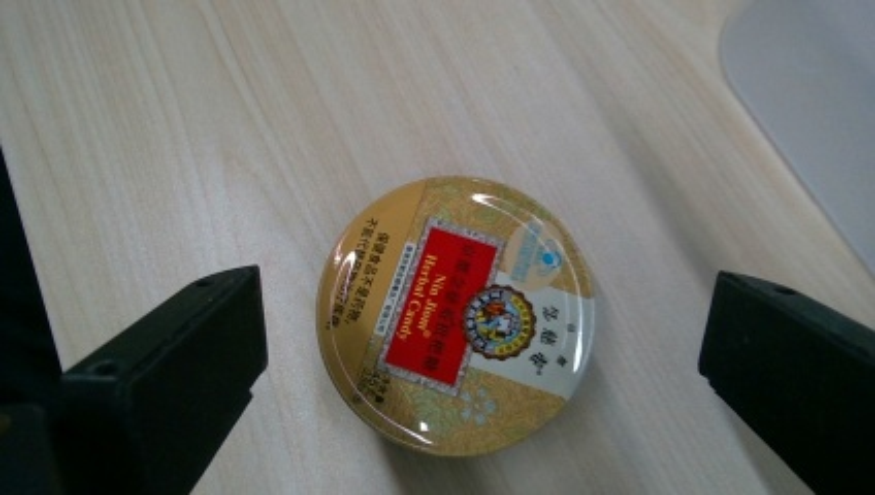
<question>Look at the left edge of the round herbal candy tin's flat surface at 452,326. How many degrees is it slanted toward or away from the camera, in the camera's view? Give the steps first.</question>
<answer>Normal (right, down, forward): (-0.03, -0.24, -0.97)
Result: 0°.</answer>
